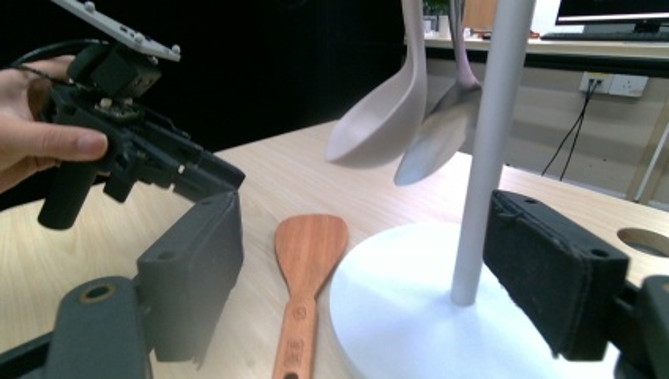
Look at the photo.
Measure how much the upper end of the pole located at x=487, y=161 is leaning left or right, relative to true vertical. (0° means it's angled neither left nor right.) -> right by 2°
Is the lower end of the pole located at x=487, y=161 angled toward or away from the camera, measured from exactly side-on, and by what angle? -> away from the camera by 24°
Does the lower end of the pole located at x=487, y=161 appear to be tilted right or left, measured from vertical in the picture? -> left
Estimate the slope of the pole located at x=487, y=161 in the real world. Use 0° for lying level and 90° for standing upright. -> 88°
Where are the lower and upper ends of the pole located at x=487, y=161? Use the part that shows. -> x=460, y=305 and x=516, y=0
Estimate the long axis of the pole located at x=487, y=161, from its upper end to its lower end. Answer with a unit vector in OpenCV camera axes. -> (0.03, 0.89, 0.45)
